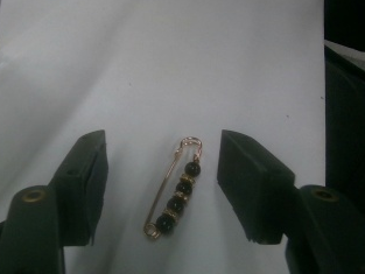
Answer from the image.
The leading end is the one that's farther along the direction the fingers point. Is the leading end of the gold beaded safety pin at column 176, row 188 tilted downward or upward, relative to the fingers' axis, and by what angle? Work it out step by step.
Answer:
Ends: upper column 197, row 138; lower column 154, row 240
Axis, lower to upper (right, down, forward): [0.33, -0.73, 0.60]
Fingers: [-0.16, -0.31, 0.94]
Result: 36 deg up.
